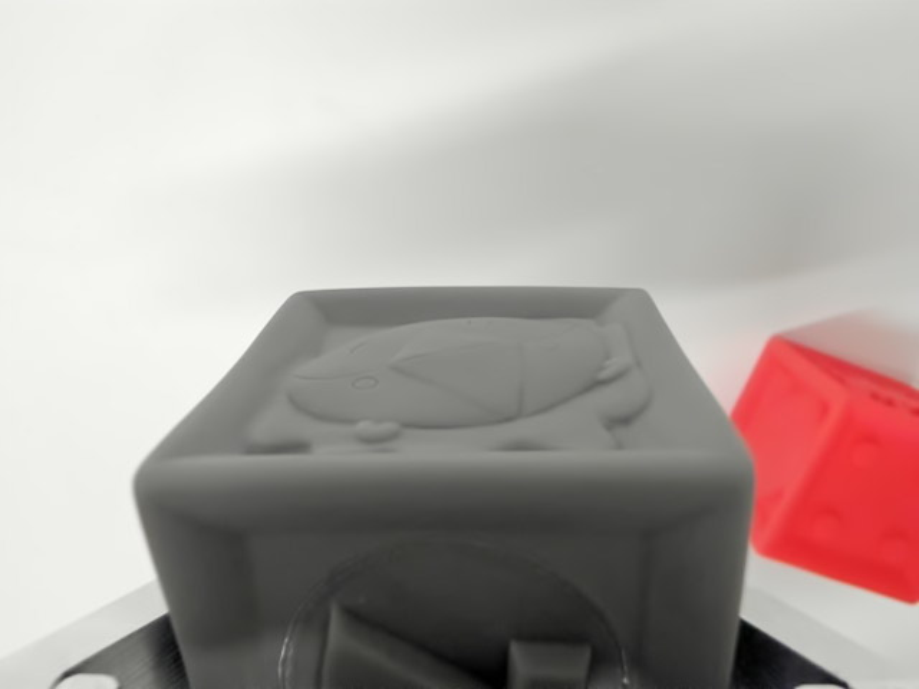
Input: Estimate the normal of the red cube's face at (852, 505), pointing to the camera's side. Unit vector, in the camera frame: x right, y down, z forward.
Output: (0.03, 0.28, -0.96)
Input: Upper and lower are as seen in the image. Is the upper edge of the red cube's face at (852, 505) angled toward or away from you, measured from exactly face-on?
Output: toward me
